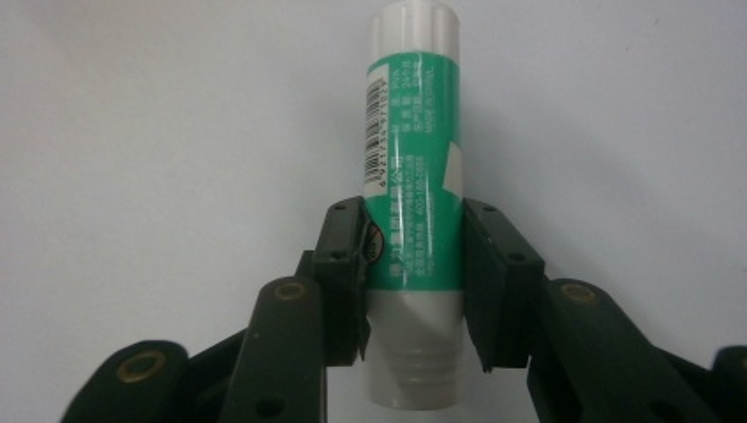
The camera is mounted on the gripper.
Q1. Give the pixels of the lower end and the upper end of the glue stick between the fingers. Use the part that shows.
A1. <413, 409> and <413, 0>

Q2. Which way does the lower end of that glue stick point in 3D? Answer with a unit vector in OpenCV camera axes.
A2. (-0.01, 0.99, -0.11)

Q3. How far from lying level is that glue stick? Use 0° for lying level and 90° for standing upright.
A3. 6 degrees

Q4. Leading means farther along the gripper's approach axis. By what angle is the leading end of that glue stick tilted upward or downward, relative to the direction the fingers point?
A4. 67 degrees upward

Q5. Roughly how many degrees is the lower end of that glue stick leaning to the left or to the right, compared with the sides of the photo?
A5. 0 degrees

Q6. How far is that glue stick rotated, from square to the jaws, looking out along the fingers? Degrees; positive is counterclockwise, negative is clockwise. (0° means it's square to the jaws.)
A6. 0

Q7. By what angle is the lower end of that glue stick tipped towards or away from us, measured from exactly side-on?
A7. 9 degrees towards us

